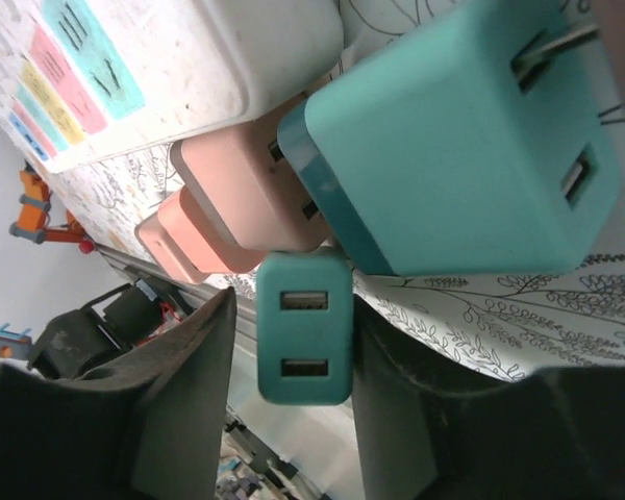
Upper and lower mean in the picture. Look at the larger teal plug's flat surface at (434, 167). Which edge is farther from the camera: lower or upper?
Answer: The lower edge
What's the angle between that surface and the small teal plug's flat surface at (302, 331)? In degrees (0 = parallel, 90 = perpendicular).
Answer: 51 deg
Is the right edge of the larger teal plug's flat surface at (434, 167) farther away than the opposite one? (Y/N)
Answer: N
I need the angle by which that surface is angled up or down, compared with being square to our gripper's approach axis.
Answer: Down by 1 deg
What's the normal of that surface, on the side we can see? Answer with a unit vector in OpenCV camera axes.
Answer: [-0.61, 0.60, -0.52]
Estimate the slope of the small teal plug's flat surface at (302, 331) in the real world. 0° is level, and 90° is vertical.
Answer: 52 deg
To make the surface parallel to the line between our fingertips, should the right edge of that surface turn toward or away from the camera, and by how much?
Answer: Turn it away from the camera by 4 deg
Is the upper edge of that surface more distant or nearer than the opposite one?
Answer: Nearer
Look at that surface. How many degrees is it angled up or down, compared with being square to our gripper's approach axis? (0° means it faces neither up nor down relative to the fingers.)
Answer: Up by 41 deg
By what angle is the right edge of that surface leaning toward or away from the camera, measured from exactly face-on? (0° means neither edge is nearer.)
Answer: Toward the camera by 4 deg
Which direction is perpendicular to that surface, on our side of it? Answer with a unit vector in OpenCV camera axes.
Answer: [-0.04, 0.16, -0.99]
